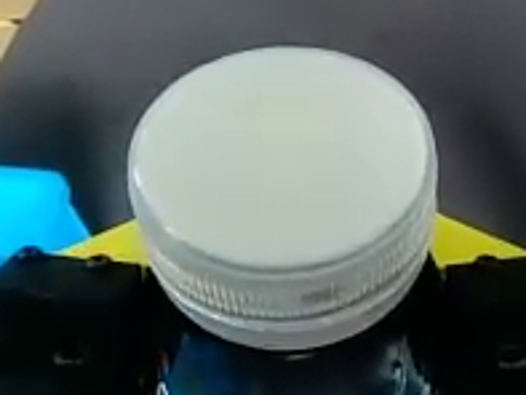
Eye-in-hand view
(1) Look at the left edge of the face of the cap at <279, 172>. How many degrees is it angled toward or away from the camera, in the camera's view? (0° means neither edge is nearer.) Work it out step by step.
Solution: Normal (right, down, forward): [-0.08, -0.48, -0.87]
Result: away by 4 degrees
